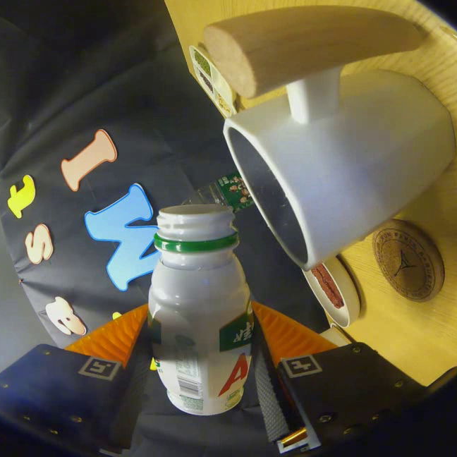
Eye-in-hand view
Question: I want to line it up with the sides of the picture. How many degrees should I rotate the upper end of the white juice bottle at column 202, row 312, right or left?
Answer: turn it right by 5 deg

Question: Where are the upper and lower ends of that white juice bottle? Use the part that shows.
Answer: column 195, row 204 and column 212, row 414

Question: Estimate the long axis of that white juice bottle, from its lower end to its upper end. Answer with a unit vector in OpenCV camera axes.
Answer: (-0.06, -1.00, -0.06)

